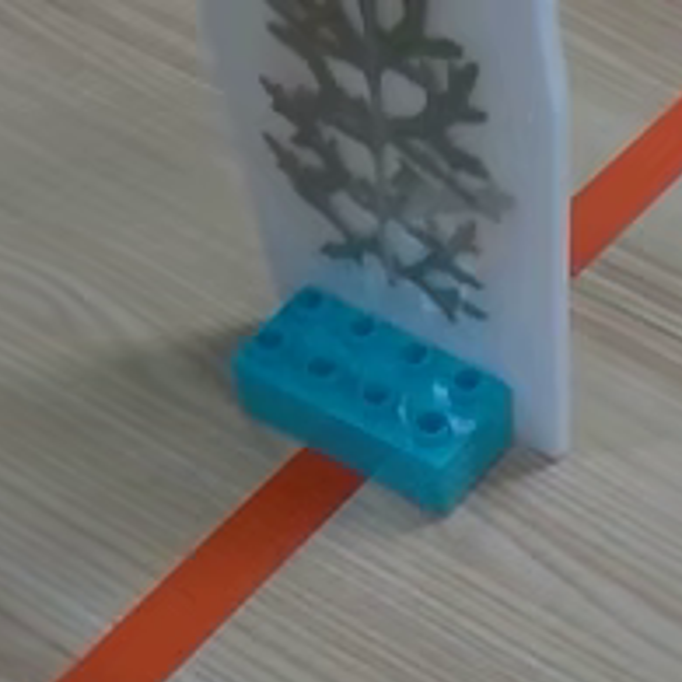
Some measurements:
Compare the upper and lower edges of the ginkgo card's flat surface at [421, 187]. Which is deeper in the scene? Lower.
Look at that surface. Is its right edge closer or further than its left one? Closer.
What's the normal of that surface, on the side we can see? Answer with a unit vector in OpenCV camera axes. x=-0.49, y=0.67, z=-0.56
